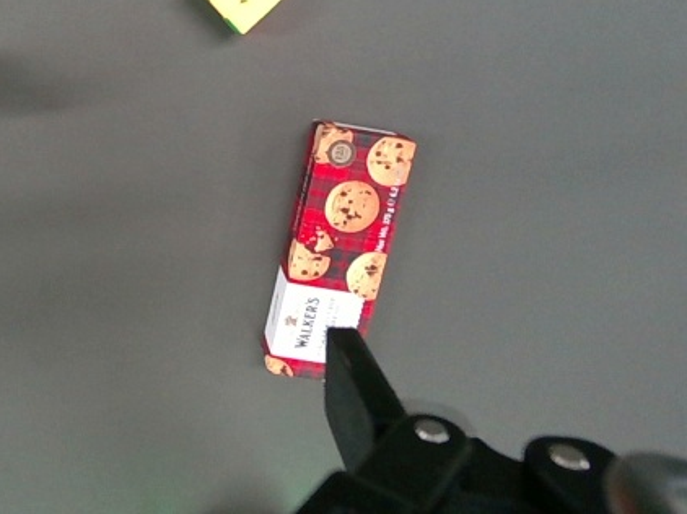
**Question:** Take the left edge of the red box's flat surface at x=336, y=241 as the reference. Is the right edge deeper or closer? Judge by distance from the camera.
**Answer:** Deeper.

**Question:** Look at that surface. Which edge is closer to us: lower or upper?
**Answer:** The upper edge.

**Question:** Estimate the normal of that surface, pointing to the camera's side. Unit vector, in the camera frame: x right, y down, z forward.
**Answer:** (0.26, 0.39, -0.88)

